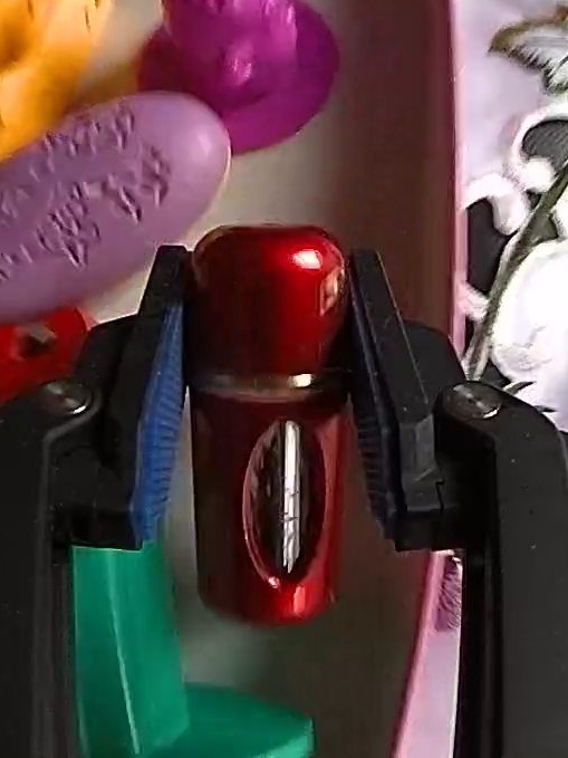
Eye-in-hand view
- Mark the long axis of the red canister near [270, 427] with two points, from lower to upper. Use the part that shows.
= [268, 627] and [272, 224]
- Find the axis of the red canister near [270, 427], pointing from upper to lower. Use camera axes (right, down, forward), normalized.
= [-0.01, 0.99, 0.11]
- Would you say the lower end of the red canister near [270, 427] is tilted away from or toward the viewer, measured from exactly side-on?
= away
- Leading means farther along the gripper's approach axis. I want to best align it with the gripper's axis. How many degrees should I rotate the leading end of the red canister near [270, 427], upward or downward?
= turn it 57° down
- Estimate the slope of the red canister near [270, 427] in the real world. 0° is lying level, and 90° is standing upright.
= 15°
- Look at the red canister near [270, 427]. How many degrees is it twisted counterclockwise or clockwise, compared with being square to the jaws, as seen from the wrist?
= 1° CW
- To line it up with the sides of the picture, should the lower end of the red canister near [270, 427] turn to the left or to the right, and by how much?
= turn it 1° right
